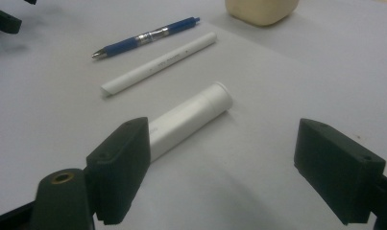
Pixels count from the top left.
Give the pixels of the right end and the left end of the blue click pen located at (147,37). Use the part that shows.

(199,19) and (92,57)

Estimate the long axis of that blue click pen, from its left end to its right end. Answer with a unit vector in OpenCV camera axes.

[0.83, -0.45, 0.32]

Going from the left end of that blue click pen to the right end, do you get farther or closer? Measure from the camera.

farther

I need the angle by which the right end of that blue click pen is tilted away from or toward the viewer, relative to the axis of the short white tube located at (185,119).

away from the viewer by 3°

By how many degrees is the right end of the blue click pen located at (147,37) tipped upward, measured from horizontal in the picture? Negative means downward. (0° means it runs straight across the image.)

19

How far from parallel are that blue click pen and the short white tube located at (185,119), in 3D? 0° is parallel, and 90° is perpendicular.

8°

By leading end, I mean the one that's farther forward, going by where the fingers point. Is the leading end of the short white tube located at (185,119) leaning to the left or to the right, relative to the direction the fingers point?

to the right

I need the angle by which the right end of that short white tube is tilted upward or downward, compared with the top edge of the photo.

upward by 34°

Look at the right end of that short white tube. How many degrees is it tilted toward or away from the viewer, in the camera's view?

away from the viewer by 12°

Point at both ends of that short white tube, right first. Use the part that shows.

(227,90) and (142,149)

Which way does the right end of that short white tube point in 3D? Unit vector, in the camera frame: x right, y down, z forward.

[0.80, -0.55, 0.23]

